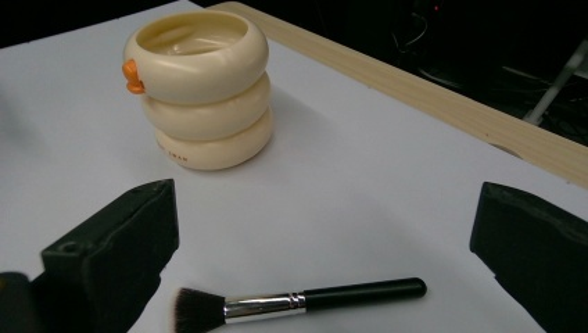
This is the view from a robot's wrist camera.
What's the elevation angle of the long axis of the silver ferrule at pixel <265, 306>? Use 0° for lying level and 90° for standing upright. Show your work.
Ends: right <305, 301>; left <224, 311>
Axis, left to right (right, down, forward): x=0.99, y=-0.09, z=0.09
Up: x=-0.01, y=-0.68, z=-0.73
Result: 1°

